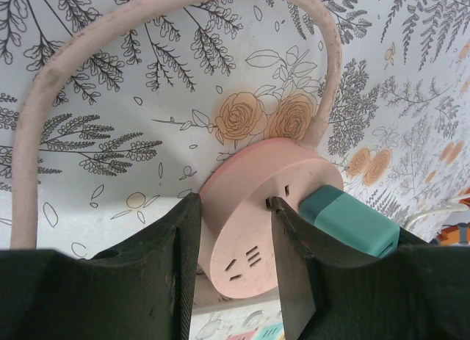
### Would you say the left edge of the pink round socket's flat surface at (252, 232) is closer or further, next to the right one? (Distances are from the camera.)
Closer.

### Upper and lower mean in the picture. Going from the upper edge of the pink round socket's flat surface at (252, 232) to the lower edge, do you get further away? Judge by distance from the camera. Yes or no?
Yes.

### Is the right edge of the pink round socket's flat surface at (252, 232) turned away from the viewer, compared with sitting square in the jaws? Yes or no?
Yes.

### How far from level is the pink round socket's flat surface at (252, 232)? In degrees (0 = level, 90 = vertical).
4°.

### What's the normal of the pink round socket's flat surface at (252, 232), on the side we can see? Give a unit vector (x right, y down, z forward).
(0.53, 0.45, -0.72)

